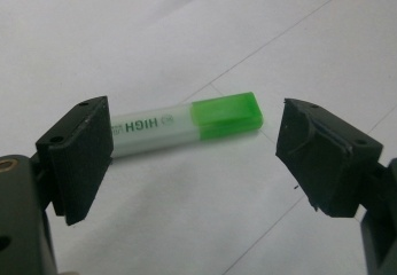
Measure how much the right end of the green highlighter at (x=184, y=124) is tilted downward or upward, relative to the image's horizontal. 12 degrees upward
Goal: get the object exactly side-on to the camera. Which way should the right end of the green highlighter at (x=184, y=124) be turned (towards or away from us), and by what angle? turn it 7 degrees towards us
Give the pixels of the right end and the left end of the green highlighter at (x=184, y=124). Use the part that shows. (x=261, y=108) and (x=109, y=140)
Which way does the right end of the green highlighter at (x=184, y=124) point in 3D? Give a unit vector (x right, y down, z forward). [0.97, -0.21, 0.16]
